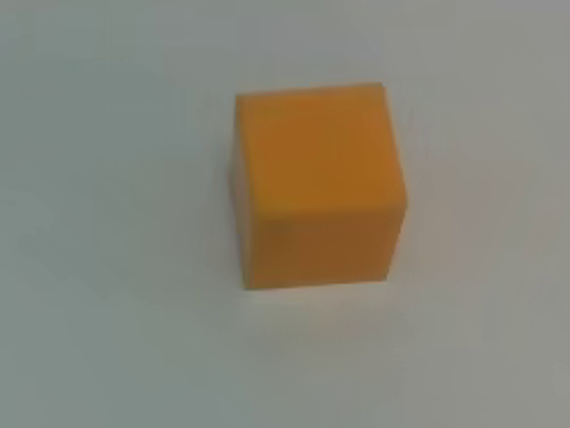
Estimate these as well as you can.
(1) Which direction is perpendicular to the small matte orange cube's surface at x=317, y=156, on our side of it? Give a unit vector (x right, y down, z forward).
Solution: [0.07, -0.53, -0.84]
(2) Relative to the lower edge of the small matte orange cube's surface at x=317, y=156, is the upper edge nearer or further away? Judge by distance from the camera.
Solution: Further away
